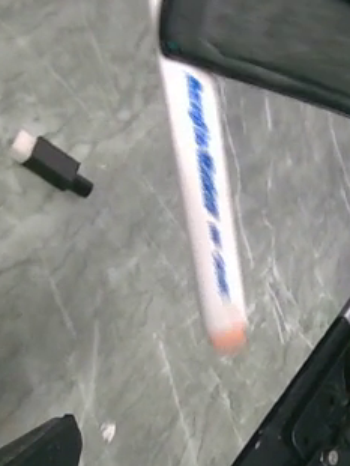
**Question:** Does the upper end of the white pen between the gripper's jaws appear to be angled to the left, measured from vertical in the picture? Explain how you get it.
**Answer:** Ends: upper (185, 49); lower (230, 352)
Result: Yes

